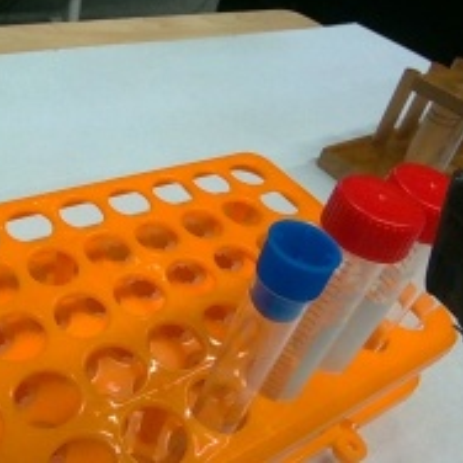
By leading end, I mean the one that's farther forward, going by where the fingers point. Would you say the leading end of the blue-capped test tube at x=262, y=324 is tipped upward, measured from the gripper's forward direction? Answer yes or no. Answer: No
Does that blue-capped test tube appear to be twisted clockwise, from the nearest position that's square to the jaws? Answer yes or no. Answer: Yes
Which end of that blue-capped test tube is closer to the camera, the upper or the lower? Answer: Upper
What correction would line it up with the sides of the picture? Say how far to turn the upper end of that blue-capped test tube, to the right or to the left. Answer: Turn it 27° left
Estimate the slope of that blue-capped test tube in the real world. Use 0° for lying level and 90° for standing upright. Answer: 89°
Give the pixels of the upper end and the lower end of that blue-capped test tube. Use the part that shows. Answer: x=313, y=225 and x=210, y=427
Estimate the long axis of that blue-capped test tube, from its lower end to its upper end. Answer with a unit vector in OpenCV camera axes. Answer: x=0.28, y=-0.72, z=-0.64
